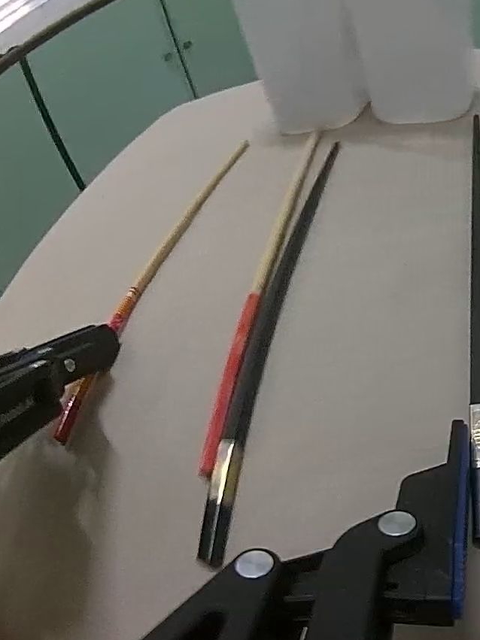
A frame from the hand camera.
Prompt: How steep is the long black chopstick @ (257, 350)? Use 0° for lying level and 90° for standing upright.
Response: 1 degree

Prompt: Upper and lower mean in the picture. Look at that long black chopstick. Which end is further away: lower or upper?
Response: the upper end

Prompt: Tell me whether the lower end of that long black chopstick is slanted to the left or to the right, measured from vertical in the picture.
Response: to the left

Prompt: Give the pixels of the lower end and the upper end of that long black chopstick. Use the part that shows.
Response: (208, 564) and (338, 142)

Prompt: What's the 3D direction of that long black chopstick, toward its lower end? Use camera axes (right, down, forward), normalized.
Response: (-0.30, 0.75, -0.60)

